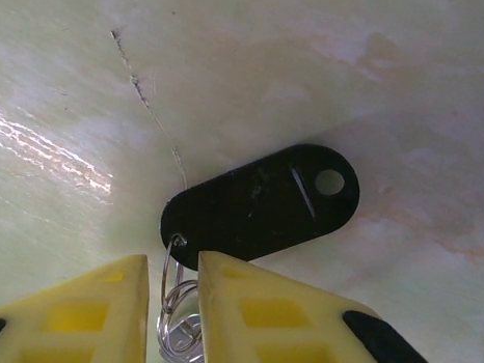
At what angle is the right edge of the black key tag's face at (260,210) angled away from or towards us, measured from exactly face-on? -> 2° away from us
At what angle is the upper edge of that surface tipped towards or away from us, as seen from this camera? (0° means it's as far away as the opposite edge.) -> 21° towards us
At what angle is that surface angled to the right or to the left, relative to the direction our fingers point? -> 11° to the left
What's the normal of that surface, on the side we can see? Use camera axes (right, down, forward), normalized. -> x=-0.01, y=0.30, z=-0.95
